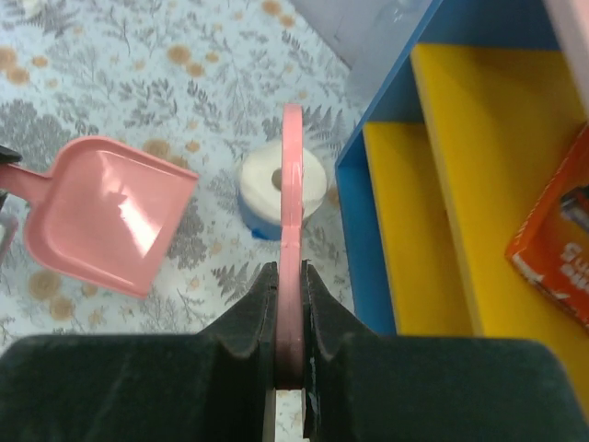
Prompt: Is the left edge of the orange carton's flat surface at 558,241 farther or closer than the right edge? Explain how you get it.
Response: Normal (right, down, forward): (0.14, -0.31, -0.94)
Result: Closer

